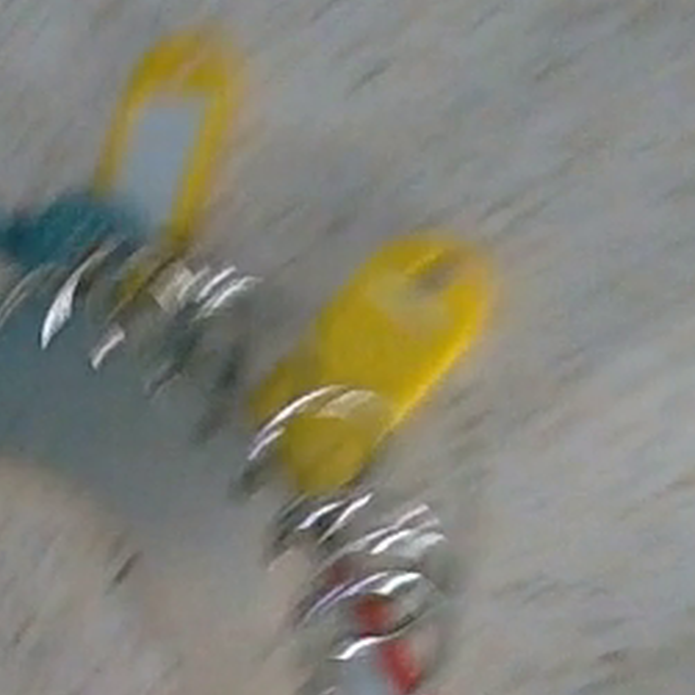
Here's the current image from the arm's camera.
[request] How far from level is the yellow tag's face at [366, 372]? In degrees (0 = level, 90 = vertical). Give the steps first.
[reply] Normal (right, down, forward): [-0.27, -0.25, -0.93]
Up: [-0.25, -0.29, -0.92]
Result: 2°
